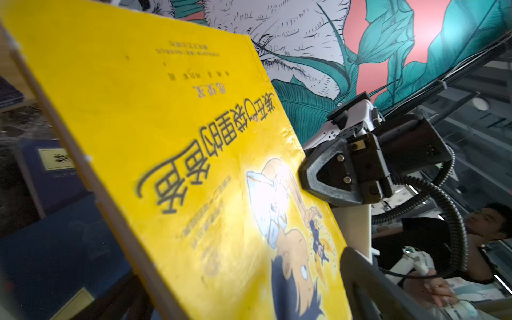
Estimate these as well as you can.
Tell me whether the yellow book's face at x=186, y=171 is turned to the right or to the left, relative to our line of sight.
To the right.

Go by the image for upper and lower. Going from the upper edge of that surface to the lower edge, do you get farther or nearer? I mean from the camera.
Nearer.

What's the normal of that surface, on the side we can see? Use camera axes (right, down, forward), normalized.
[0.75, -0.33, -0.58]

